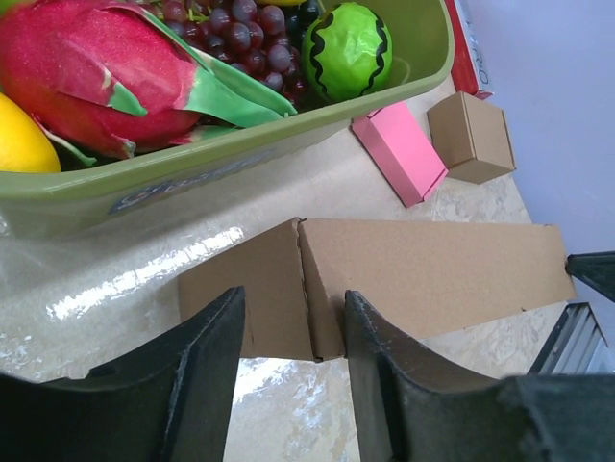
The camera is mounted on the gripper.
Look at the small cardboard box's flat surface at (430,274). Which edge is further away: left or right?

the right edge

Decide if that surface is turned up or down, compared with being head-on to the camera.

up

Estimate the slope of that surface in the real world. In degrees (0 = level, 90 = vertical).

4°

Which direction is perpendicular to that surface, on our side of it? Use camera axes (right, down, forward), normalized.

x=0.53, y=-0.30, z=-0.79

